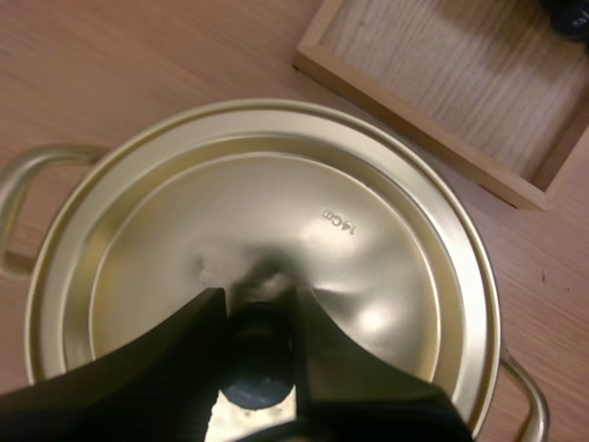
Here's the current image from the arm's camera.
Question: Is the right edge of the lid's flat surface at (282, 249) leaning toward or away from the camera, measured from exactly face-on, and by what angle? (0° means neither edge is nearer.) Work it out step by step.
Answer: Normal (right, down, forward): [0.00, 0.06, -1.00]
Result: toward the camera by 2 degrees

